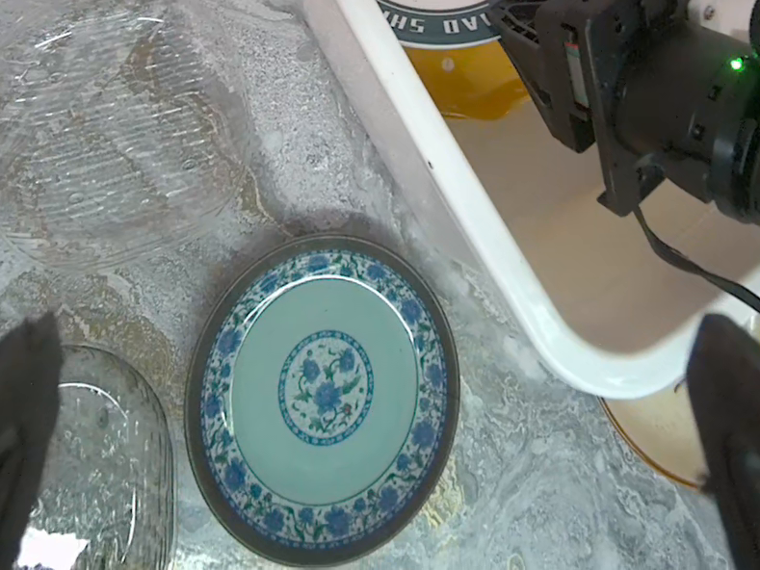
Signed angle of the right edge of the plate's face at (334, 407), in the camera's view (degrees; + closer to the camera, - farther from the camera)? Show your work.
Normal (right, down, forward): x=0.21, y=0.13, z=-0.97
Result: -9

